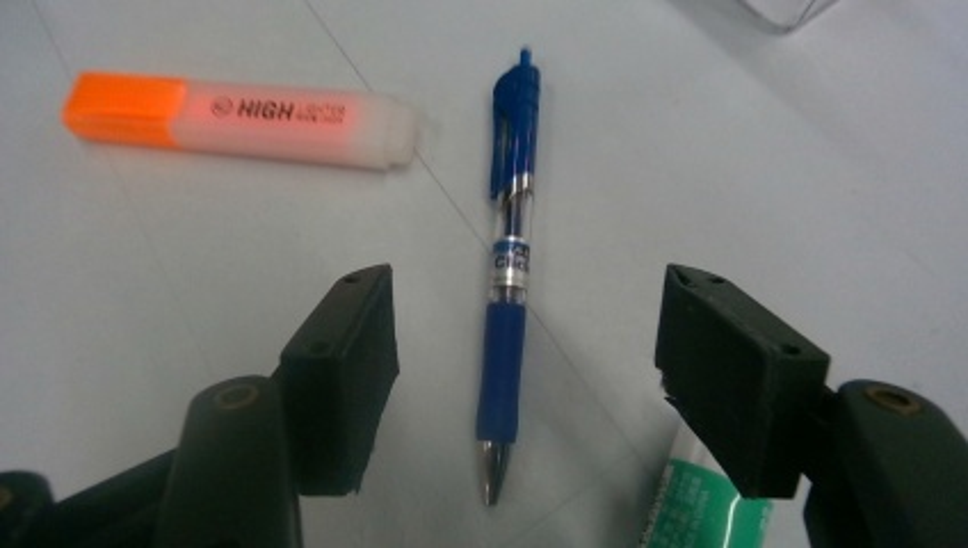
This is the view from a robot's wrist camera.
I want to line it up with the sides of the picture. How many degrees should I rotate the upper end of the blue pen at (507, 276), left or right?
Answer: Turn it left by 3 degrees.
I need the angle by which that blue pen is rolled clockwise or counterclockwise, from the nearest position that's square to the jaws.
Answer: Clockwise by 5 degrees.
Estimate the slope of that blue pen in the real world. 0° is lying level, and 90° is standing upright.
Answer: 1 degree.
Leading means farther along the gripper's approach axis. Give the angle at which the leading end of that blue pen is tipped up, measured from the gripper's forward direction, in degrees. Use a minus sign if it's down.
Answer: 54
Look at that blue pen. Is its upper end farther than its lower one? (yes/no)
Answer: Yes.
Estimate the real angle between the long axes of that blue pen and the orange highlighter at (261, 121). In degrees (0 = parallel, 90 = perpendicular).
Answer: 87 degrees.
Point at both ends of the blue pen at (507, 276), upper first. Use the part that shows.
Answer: (521, 48) and (493, 504)
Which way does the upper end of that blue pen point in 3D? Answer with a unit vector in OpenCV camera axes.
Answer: (0.07, -0.94, 0.32)
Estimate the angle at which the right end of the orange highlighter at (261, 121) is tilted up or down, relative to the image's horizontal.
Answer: Down by 5 degrees.
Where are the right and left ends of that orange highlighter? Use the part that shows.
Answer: (416, 134) and (61, 104)
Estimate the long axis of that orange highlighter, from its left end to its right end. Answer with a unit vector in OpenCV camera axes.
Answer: (0.99, 0.10, -0.07)
